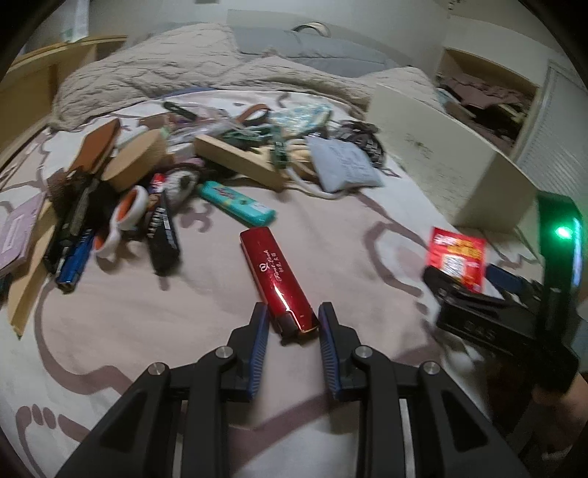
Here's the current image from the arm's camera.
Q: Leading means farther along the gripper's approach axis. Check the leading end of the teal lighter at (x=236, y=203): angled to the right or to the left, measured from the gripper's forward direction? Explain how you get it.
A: Ends: left (x=201, y=184); right (x=271, y=223)
Axis, right to left (right, down, forward): (-0.81, -0.48, 0.33)
Fingers: (-0.02, -0.20, 0.98)
Result: to the left
